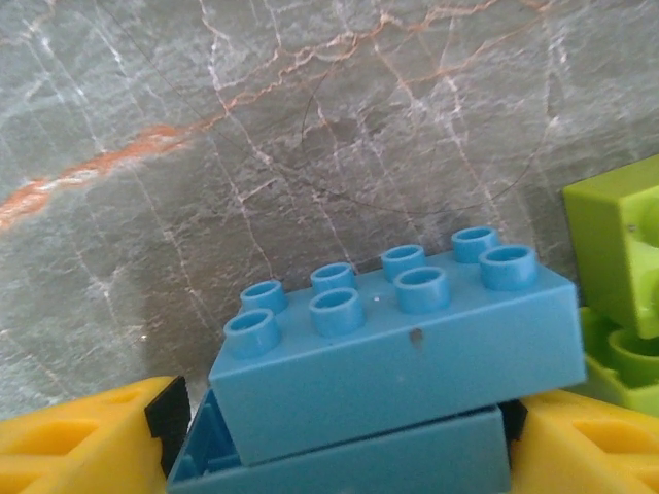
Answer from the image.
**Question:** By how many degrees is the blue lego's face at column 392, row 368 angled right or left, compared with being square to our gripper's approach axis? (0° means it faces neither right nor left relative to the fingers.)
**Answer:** Right by 1 deg.

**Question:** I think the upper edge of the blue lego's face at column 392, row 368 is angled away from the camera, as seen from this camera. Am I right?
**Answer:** No.

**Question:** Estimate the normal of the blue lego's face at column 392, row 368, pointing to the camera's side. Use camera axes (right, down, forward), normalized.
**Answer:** [0.01, 0.25, -0.97]

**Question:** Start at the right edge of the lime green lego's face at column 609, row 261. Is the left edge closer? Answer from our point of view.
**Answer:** No.

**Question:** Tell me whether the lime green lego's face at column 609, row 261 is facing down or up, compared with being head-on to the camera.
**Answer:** Down.

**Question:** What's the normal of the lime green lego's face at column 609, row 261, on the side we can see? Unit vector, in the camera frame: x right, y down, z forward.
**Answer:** [-0.95, 0.32, 0.05]

